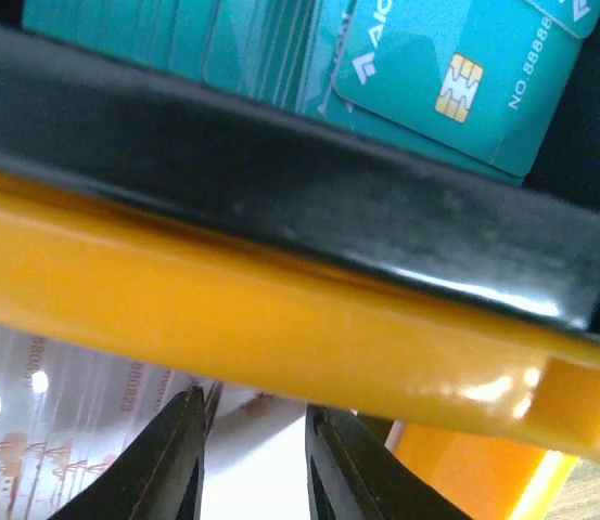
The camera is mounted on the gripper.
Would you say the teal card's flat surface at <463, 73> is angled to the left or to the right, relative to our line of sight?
right
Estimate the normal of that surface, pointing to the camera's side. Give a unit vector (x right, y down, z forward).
x=0.43, y=0.27, z=-0.86
